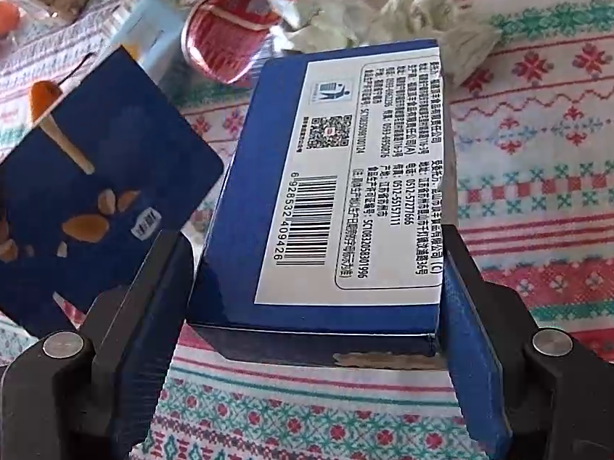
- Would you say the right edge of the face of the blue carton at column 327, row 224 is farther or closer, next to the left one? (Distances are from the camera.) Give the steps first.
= Normal (right, down, forward): x=-0.25, y=-0.42, z=-0.87
Result: Closer.
